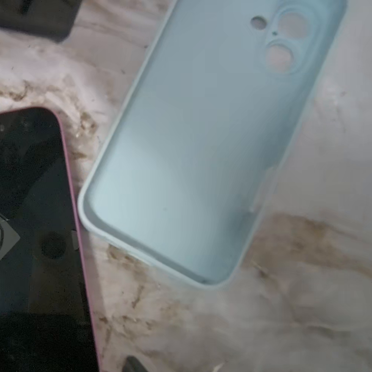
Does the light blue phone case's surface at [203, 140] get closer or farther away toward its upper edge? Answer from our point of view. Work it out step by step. Normal (right, down, forward): [0.43, -0.23, -0.87]
Result: Farther away.
